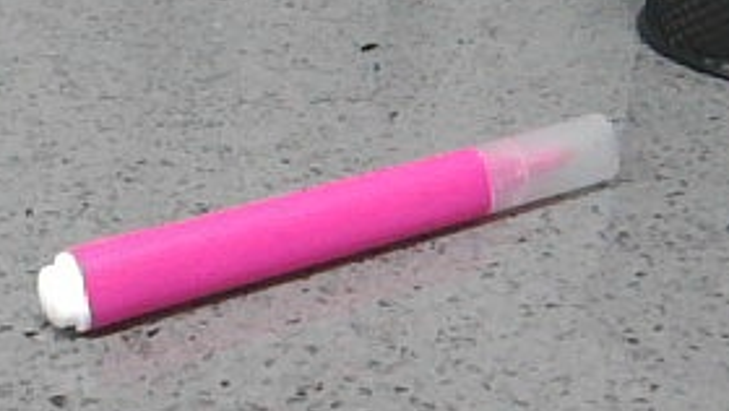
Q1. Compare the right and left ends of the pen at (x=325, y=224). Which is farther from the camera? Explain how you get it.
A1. Ends: right (x=618, y=146); left (x=39, y=298)
Axis, left to right (right, down, forward): [0.85, -0.22, 0.48]
Result: the right end

